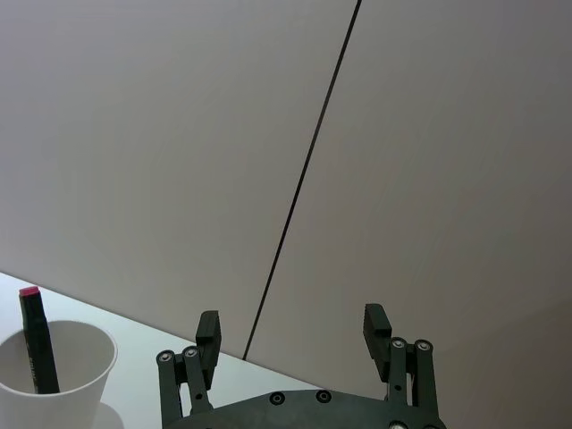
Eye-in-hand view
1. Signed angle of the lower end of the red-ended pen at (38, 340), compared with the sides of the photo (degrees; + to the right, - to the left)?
11
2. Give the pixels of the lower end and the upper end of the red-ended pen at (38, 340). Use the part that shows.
(49, 396) and (28, 287)
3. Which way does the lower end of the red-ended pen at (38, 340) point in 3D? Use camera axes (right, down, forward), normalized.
x=0.14, y=0.99, z=0.07
